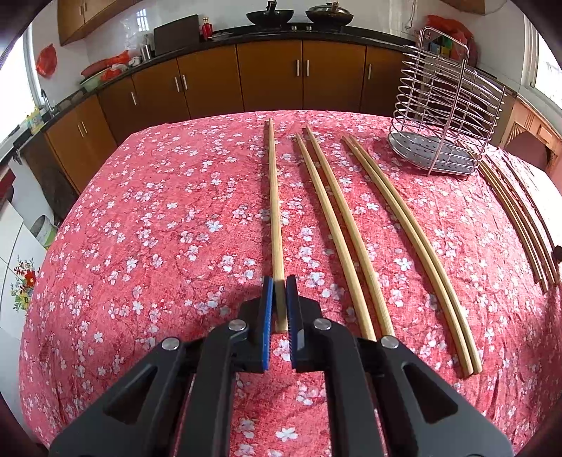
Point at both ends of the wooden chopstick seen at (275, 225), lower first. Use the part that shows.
(282, 332) and (270, 118)
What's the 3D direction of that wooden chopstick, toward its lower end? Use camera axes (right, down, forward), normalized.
(0.06, 0.78, -0.63)
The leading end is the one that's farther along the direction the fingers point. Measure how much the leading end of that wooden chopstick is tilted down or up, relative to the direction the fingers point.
36° up
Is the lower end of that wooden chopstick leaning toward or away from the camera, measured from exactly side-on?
toward
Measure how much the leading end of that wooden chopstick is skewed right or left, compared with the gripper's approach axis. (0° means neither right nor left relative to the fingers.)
4° left
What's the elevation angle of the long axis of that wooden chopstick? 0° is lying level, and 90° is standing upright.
1°
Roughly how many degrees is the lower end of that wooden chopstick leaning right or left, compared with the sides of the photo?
3° right
